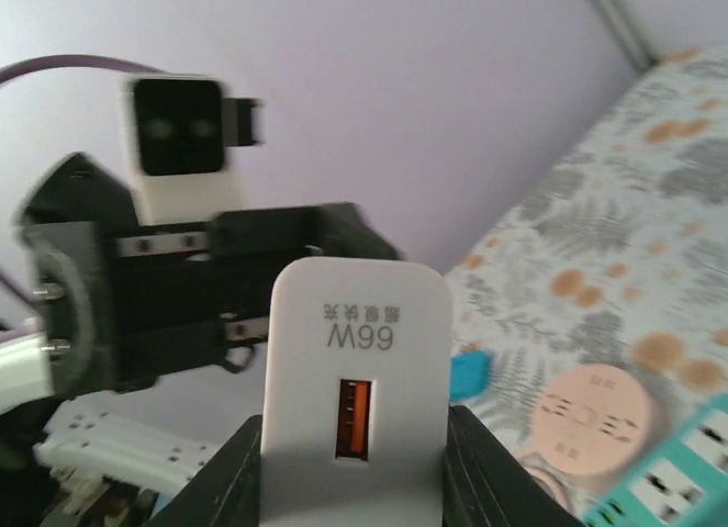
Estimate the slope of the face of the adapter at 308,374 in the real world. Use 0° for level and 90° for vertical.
66°.
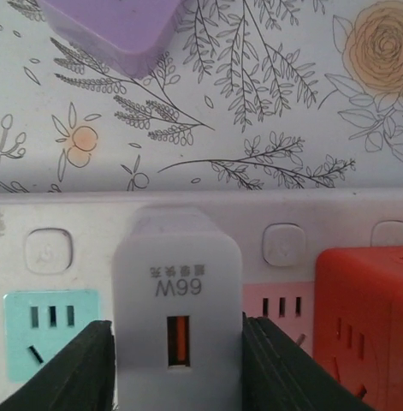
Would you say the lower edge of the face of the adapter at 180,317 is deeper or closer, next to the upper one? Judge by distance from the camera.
Deeper.
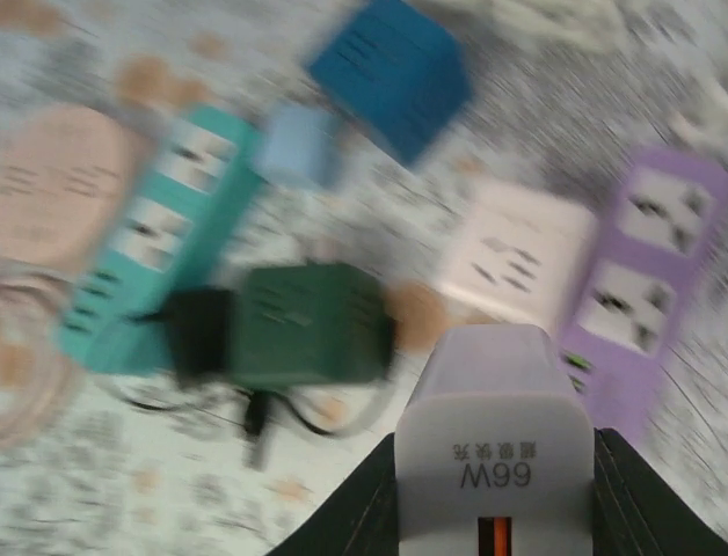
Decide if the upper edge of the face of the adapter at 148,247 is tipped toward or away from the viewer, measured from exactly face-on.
Away.
